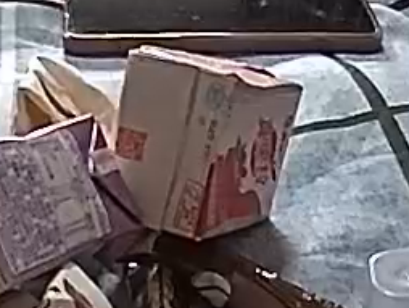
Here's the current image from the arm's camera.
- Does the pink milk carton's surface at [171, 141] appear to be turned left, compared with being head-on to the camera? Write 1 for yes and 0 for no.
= 1
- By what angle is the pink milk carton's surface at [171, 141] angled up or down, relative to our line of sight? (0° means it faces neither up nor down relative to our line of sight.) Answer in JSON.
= {"direction": "down", "degrees": 2}
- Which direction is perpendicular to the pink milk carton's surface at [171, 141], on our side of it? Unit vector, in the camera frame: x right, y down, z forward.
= [-0.31, 0.05, -0.95]
